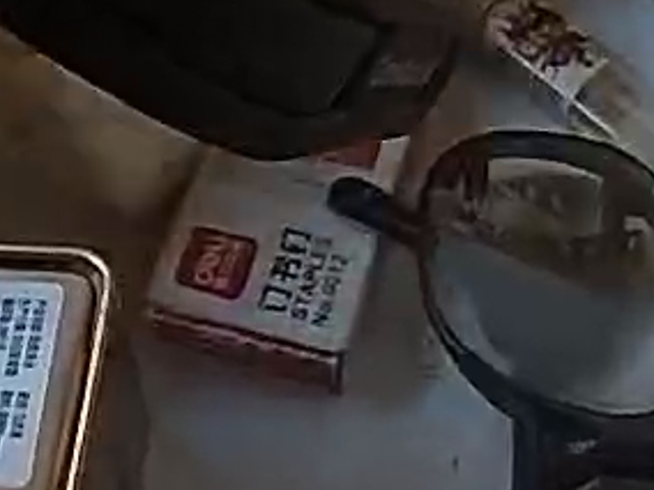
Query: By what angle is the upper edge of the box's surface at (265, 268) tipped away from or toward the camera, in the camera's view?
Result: away from the camera by 30°
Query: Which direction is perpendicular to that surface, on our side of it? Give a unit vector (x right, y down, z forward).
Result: x=0.01, y=-0.51, z=-0.86
